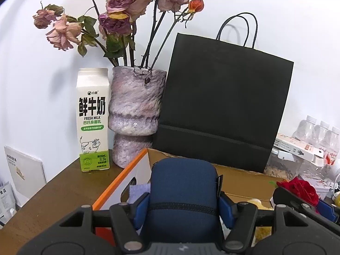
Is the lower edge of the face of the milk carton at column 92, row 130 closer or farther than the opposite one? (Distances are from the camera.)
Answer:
Farther
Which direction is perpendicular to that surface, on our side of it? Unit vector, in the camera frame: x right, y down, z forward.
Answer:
x=0.46, y=0.30, z=-0.84
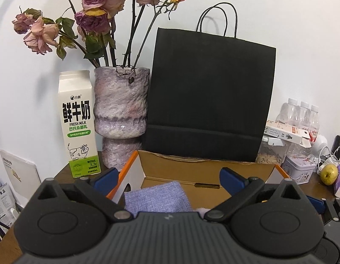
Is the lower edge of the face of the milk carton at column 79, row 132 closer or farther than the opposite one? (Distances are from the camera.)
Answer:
Farther
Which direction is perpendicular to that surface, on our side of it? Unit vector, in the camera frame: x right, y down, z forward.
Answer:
x=0.57, y=0.31, z=-0.76
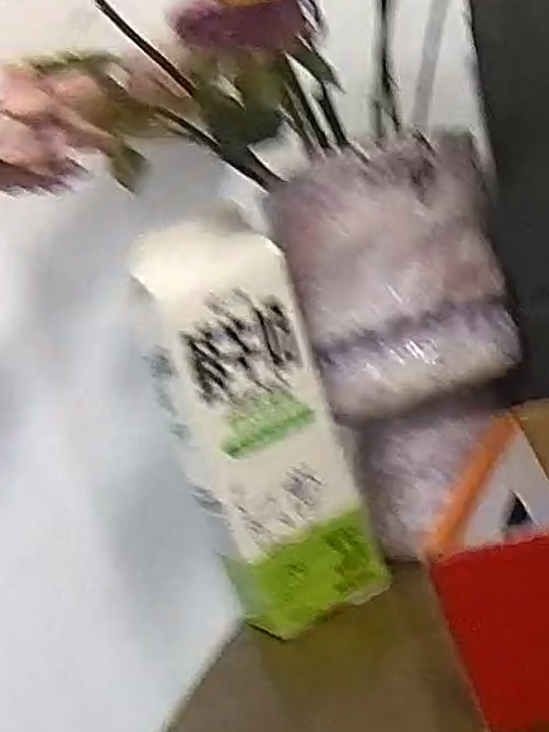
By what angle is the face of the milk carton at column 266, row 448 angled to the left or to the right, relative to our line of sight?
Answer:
To the right by 17°
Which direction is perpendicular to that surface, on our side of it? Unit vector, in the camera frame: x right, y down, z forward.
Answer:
x=0.29, y=-0.08, z=-0.95
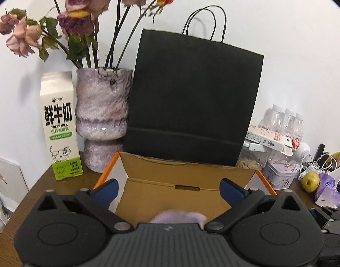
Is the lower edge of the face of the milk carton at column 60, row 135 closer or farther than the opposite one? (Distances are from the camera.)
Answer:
Farther
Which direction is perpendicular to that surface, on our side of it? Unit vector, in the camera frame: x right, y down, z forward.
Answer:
x=0.64, y=0.35, z=-0.69
